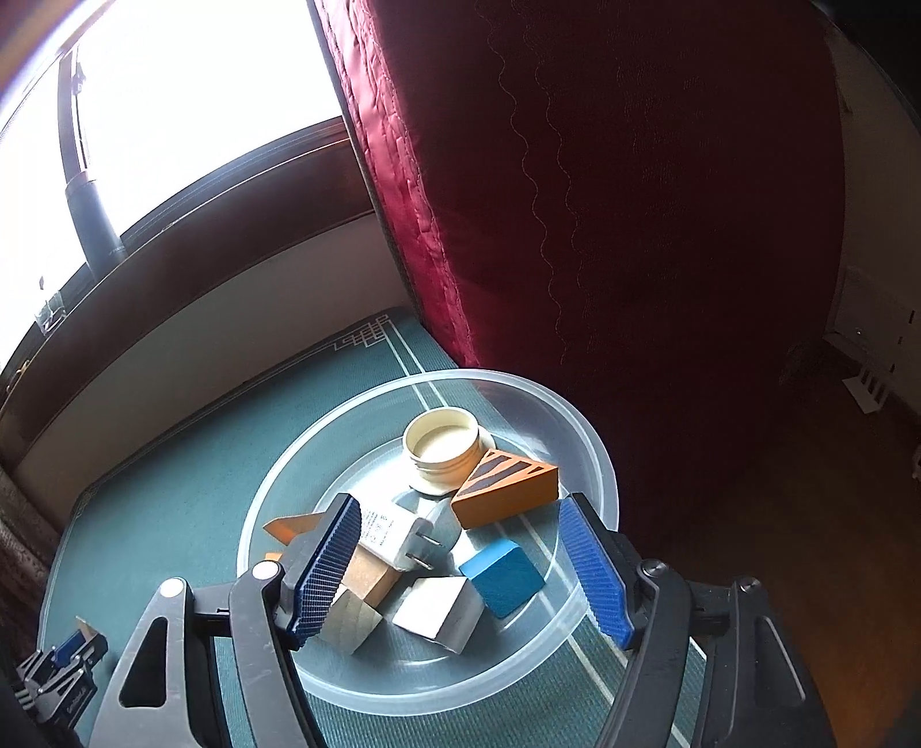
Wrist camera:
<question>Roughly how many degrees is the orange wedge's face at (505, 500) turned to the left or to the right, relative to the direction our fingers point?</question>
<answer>right by 11 degrees</answer>
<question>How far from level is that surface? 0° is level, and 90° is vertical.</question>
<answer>86 degrees</answer>
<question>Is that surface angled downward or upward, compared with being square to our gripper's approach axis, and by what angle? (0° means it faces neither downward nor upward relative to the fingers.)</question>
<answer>down by 18 degrees</answer>
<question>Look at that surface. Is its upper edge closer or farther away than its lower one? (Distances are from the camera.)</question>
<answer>closer</answer>
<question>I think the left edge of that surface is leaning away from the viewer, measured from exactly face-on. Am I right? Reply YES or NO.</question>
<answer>NO</answer>
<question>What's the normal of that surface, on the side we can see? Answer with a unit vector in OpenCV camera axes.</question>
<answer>[0.17, 0.46, -0.87]</answer>
